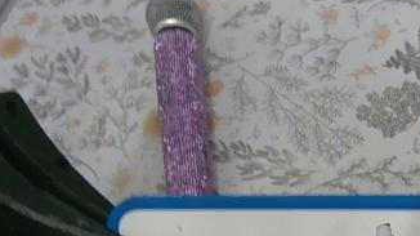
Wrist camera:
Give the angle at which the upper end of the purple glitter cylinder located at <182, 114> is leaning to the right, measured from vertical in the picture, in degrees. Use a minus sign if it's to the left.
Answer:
-5
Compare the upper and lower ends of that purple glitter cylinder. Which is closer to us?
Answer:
Lower
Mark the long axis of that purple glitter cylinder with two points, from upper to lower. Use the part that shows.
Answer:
<174, 27> and <190, 195>
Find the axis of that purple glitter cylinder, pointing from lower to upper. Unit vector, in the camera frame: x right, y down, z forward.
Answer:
x=-0.06, y=-0.79, z=0.61
